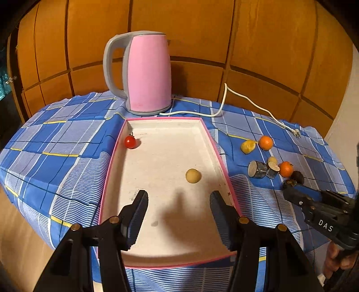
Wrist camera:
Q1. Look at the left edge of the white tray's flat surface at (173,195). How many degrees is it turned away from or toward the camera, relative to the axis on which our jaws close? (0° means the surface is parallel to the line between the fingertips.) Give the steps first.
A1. Normal (right, down, forward): x=0.08, y=-0.75, z=-0.65
Line between the fingertips: x=1.00, y=0.01, z=0.02
Result: Toward by 3 deg

